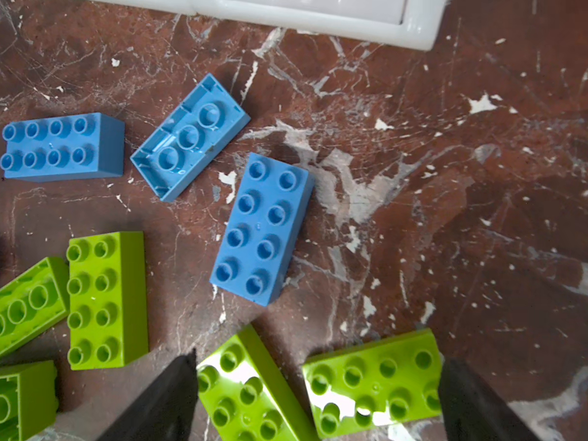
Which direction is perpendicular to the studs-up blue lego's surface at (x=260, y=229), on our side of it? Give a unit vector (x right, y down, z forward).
(-0.24, -0.03, -0.97)

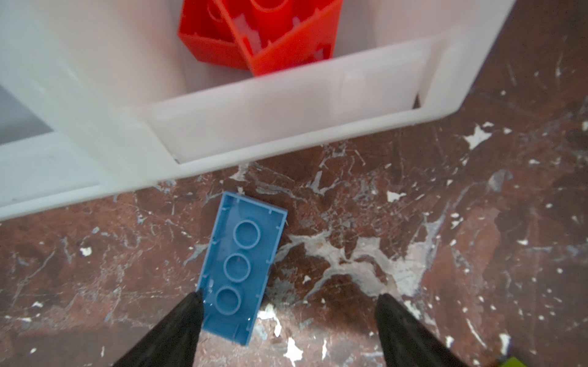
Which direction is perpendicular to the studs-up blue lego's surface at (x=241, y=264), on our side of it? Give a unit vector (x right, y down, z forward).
(0.02, -0.02, -1.00)

